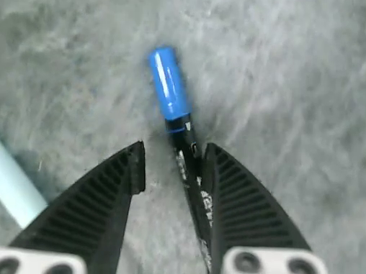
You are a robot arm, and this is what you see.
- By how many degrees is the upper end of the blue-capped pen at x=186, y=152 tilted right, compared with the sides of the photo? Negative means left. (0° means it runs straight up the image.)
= -13
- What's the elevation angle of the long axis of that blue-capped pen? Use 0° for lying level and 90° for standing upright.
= 3°
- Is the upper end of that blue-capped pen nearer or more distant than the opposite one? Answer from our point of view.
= nearer
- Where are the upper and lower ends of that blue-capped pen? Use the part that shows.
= x=161, y=47 and x=213, y=270
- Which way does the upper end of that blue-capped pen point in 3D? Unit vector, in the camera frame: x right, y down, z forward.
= x=-0.22, y=-0.94, z=-0.26
